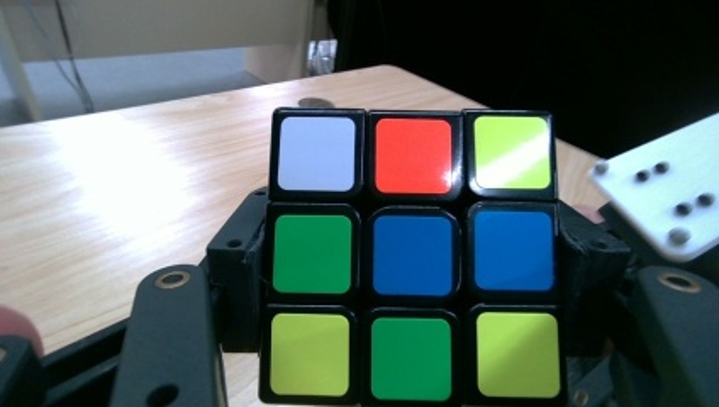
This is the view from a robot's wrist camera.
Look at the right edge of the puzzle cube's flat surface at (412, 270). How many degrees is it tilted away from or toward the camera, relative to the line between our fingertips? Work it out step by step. Normal (right, down, forward): [-0.07, -0.17, -0.98]
Line between the fingertips: [1.00, 0.00, 0.00]
Result: toward the camera by 4°
